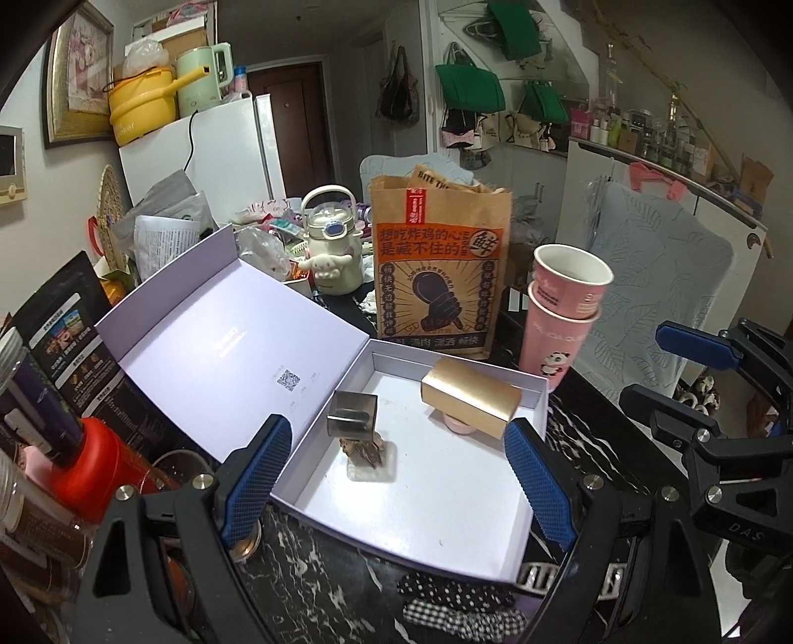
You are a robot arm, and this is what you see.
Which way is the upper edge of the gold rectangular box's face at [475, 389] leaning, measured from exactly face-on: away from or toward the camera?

Away from the camera

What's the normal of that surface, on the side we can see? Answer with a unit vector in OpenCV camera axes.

(-0.09, -0.75, -0.66)

